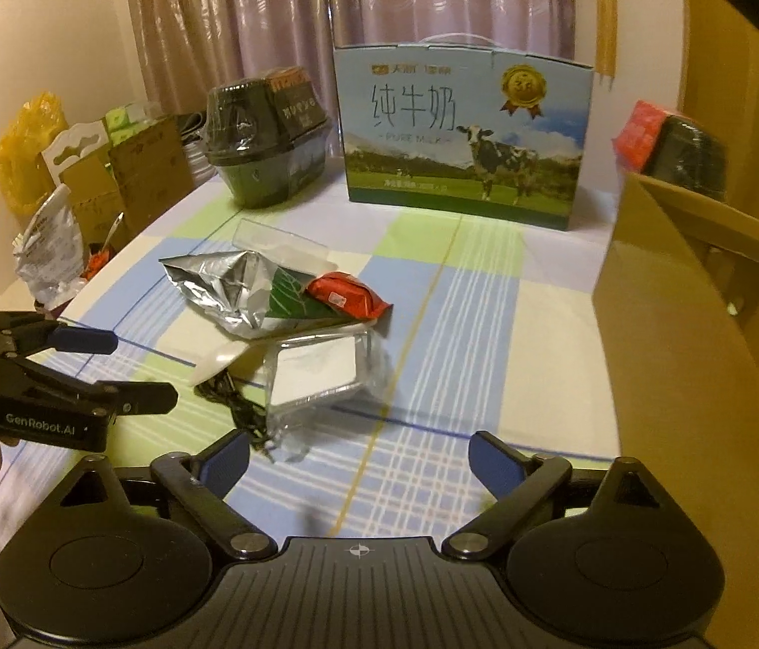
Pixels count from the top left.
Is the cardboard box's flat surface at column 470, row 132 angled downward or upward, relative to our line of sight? downward
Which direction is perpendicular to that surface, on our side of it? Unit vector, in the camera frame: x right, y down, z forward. (-0.29, 0.68, -0.68)
